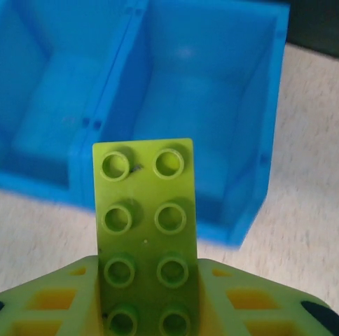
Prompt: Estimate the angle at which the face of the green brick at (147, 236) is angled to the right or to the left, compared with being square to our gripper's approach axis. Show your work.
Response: Normal (right, down, forward): (0.02, -0.04, -1.00)
Fingers: (-0.07, -0.43, 0.90)
Result: 3 degrees left

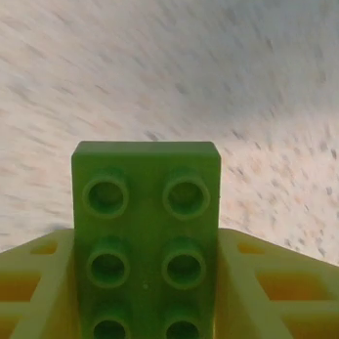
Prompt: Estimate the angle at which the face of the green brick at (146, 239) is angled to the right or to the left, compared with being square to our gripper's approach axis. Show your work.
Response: Normal (right, down, forward): (0.04, 0.24, -0.97)
Fingers: (-0.06, -0.58, 0.81)
Result: 1 degree left

